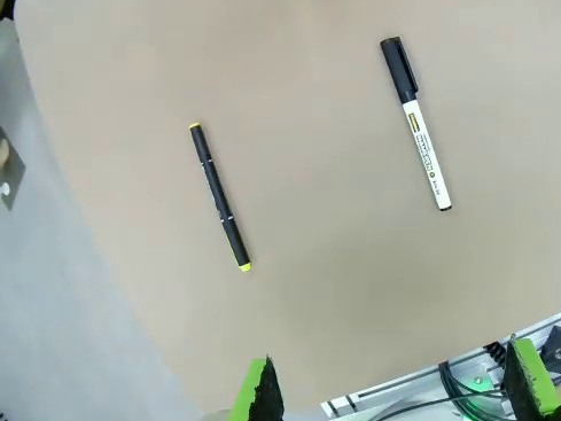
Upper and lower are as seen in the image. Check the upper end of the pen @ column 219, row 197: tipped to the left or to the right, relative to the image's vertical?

Left

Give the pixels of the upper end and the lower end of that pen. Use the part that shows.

column 193, row 123 and column 247, row 270

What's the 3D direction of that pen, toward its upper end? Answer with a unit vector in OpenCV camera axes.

[-0.34, -0.93, -0.10]

